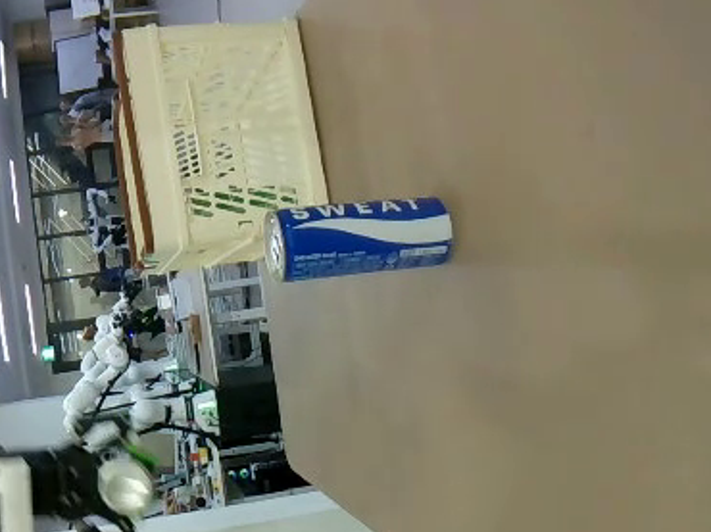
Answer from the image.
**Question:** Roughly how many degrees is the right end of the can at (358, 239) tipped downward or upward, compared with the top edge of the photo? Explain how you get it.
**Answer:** Ends: right (451, 229); left (264, 250)
Result: 7 deg upward

